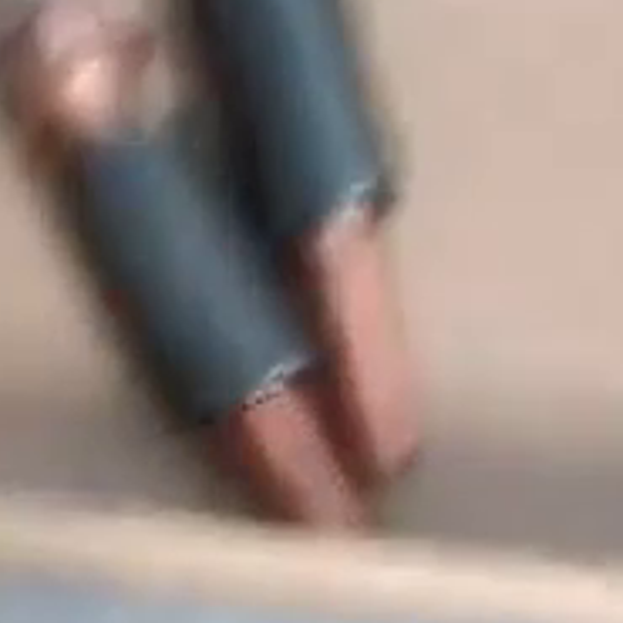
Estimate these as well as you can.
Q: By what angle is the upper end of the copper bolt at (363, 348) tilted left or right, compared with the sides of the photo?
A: 11 deg left
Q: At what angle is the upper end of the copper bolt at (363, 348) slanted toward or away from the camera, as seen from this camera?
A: 4 deg away
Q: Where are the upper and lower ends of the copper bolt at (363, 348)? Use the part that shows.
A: (337, 211) and (389, 480)
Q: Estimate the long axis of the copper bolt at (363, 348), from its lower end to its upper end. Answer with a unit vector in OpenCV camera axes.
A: [-0.23, -0.97, 0.10]
